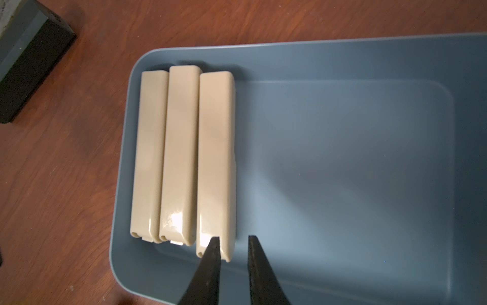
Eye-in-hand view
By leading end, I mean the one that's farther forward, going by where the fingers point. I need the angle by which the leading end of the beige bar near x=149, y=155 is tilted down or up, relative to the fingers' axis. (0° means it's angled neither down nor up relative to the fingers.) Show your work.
Ends: upper x=155, y=68; lower x=143, y=245
Axis, lower to upper (right, down, forward): x=0.06, y=-1.00, z=0.02
Fingers: x=-0.02, y=-0.45, z=0.89
Result: up by 62°
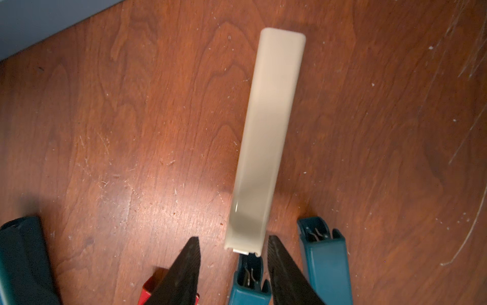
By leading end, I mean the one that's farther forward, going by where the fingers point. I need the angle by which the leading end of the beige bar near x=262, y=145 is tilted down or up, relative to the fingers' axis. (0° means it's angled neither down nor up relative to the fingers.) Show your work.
Ends: upper x=284, y=29; lower x=241, y=253
Axis, lower to upper (right, down, forward): x=0.19, y=-0.97, z=-0.14
Fingers: x=-0.02, y=-0.45, z=0.89
Result: up by 71°
